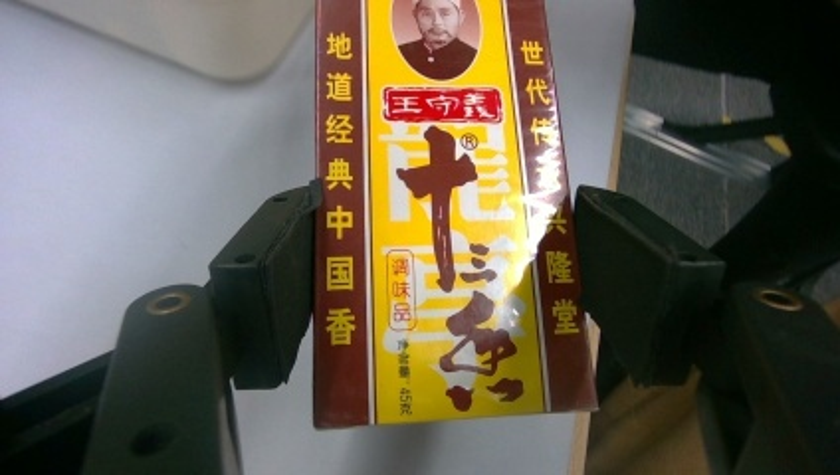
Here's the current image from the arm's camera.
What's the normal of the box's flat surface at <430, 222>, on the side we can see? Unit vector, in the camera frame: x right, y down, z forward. [0.11, -0.23, -0.97]
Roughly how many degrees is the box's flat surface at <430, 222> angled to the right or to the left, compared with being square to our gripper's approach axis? right by 7 degrees
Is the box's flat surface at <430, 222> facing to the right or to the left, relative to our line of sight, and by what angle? right by 8 degrees
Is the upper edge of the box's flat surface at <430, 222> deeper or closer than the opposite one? deeper
